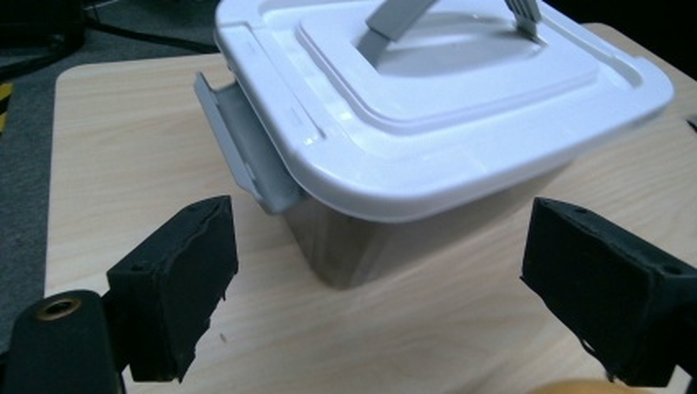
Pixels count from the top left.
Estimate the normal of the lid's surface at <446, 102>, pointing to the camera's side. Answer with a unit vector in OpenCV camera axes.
[0.14, -0.57, -0.81]
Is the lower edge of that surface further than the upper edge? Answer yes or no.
no
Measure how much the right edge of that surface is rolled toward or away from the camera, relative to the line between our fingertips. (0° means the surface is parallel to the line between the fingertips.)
away from the camera by 8 deg
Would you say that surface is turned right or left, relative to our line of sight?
right
